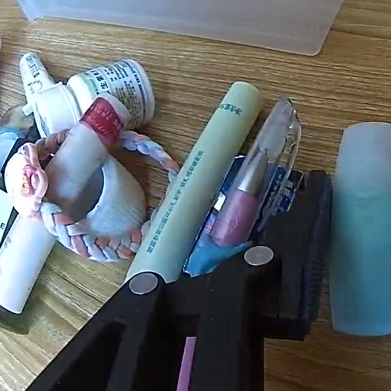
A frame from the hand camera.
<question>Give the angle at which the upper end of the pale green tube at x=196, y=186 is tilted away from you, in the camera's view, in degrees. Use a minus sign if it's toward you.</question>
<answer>19</answer>
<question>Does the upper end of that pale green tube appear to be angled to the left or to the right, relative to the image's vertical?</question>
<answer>Right.</answer>
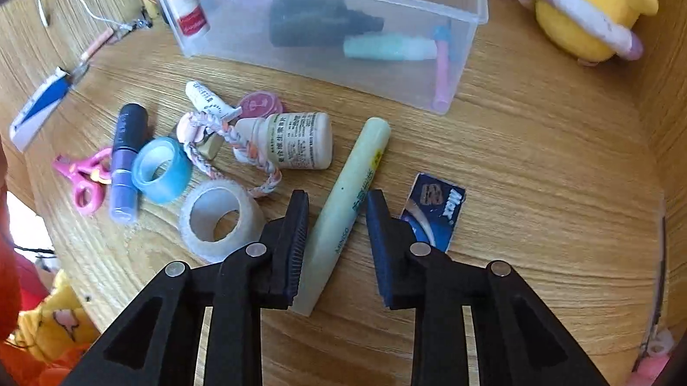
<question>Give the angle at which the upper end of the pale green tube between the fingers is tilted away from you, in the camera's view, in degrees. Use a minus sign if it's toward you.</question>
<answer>19</answer>
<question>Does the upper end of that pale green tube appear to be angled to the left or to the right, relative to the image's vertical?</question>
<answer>Right.</answer>
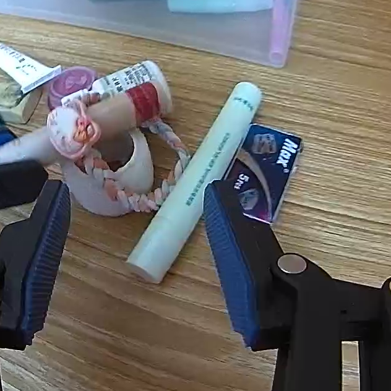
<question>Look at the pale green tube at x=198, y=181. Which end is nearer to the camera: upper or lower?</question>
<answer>Lower.</answer>
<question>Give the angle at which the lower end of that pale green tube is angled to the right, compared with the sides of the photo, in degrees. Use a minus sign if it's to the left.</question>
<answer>-31</answer>
